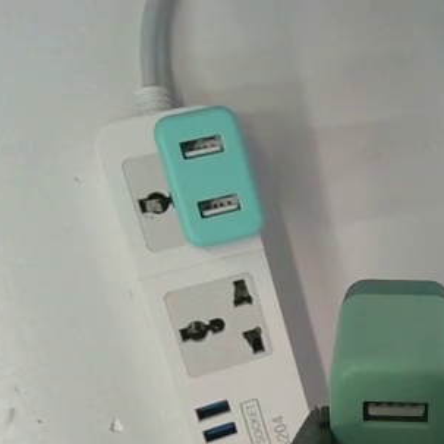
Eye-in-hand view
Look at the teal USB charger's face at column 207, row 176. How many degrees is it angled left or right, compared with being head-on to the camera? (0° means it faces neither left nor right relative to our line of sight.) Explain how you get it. Normal (right, down, forward): (0.00, -0.02, -1.00)
Result: 1 degree left
